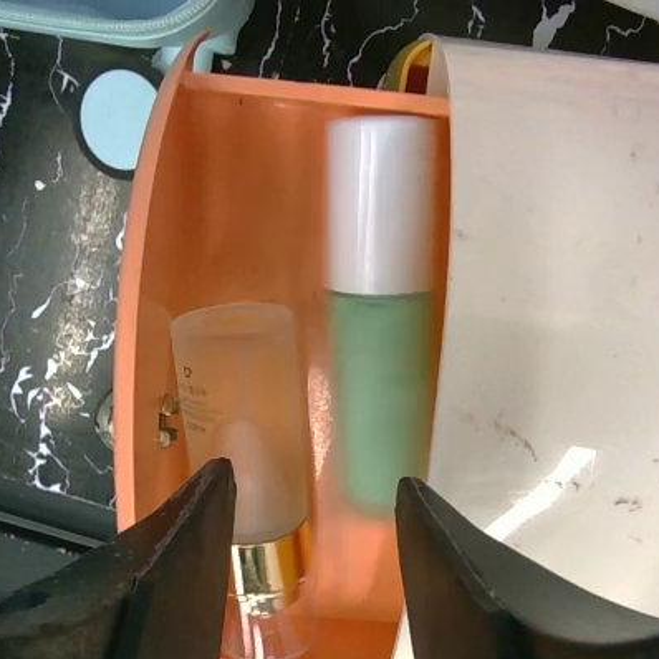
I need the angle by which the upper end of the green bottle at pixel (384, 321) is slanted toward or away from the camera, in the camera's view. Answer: 12° toward the camera
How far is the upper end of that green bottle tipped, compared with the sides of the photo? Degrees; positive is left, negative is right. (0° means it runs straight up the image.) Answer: 1
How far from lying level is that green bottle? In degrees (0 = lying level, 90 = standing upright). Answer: 3°
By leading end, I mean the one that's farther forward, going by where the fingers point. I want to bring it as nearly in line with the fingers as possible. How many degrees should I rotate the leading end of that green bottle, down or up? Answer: turn it 58° down
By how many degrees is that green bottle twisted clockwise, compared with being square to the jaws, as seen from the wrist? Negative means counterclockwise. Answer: -2
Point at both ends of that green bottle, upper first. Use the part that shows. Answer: (381, 115) and (386, 514)
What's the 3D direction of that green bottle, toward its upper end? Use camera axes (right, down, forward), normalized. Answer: [-0.04, -0.98, -0.20]
